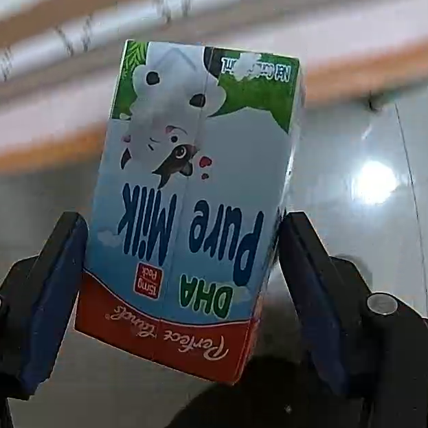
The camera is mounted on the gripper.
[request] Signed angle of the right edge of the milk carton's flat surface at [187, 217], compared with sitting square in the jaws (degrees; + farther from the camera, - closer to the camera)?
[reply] -18
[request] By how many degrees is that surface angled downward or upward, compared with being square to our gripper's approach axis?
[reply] Upward by 24°.
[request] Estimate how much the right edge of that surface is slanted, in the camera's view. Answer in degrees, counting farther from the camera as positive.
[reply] -17
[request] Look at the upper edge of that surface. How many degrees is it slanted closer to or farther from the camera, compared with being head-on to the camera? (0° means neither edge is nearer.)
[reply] Closer to the camera by 4°.
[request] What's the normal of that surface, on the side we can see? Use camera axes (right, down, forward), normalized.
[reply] [-0.24, 0.06, -0.97]
